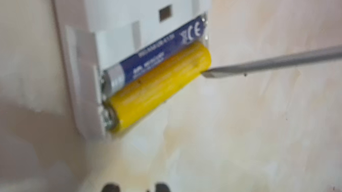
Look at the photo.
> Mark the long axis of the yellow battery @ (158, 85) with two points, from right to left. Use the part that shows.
(208, 49) and (107, 122)
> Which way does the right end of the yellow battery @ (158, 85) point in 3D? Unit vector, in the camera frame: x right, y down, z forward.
[0.69, -0.49, 0.53]
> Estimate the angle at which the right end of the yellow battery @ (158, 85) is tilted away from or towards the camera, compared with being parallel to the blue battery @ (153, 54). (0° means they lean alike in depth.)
towards the camera by 2°
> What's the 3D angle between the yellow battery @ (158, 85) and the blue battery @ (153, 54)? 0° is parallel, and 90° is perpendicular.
2°
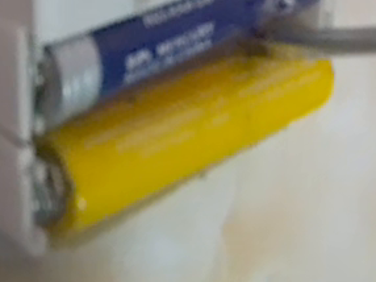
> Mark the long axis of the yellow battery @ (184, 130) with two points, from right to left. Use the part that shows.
(331, 63) and (34, 199)
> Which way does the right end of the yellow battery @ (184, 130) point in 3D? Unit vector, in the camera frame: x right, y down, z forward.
[0.73, -0.31, 0.61]
